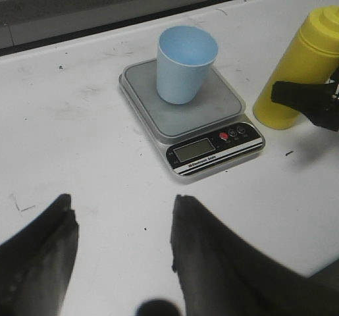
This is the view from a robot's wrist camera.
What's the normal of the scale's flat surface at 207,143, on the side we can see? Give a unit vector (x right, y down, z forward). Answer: [0.24, -0.44, -0.86]
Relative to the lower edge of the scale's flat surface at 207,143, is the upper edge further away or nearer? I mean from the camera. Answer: Further away
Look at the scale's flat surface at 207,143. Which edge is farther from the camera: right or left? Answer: The right edge
